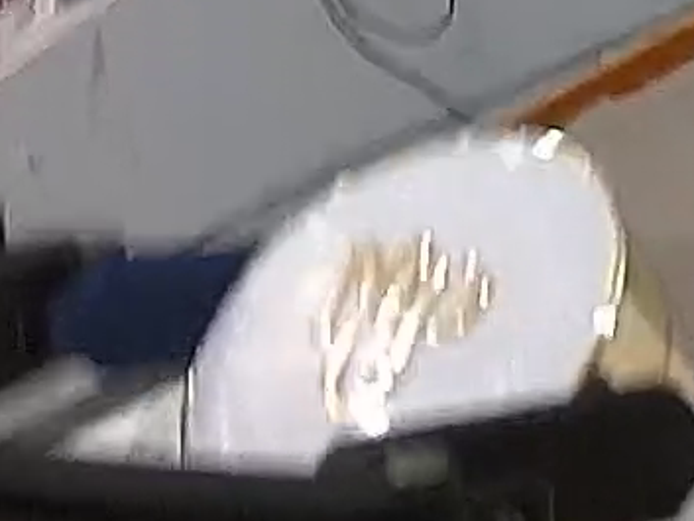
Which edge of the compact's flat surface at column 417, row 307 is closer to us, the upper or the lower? Lower
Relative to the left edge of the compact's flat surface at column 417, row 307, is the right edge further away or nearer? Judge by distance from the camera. Nearer
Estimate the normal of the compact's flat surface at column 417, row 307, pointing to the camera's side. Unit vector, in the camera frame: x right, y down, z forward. (-0.51, -0.63, -0.58)
